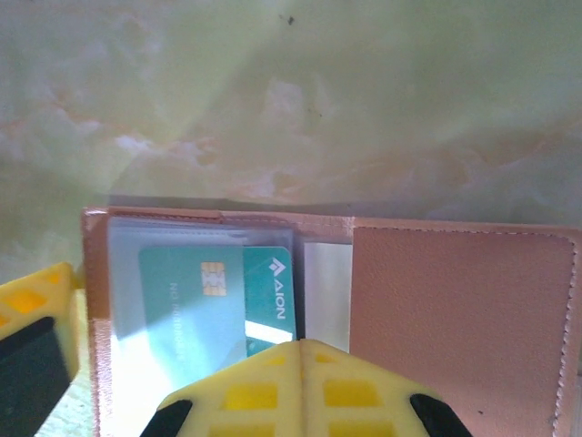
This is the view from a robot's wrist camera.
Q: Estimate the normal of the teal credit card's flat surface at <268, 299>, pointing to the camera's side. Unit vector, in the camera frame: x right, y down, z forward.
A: [-0.17, 0.08, -0.98]
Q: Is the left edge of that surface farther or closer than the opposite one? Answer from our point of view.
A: Farther.
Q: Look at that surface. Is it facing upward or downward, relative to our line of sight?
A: Down.
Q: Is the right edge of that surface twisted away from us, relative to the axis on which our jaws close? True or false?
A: False.
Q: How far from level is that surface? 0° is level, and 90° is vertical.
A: 7 deg.
